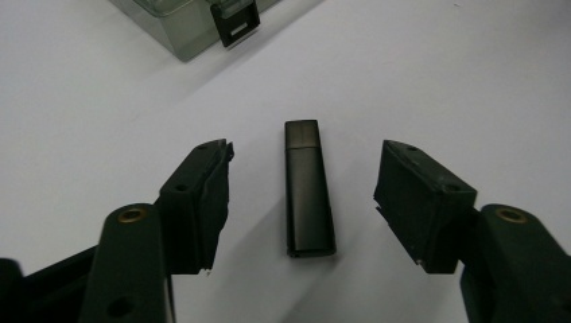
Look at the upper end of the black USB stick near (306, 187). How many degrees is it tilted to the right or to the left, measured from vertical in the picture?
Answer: 6° left
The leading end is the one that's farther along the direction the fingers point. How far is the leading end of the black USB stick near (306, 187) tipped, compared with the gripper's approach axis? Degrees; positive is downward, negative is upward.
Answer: -43
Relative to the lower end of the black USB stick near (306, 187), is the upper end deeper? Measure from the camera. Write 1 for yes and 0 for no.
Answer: 1
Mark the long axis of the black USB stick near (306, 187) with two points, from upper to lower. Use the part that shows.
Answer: (299, 120) and (314, 256)
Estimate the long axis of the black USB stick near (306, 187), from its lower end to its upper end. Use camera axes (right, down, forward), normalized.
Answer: x=-0.07, y=-0.87, z=0.49
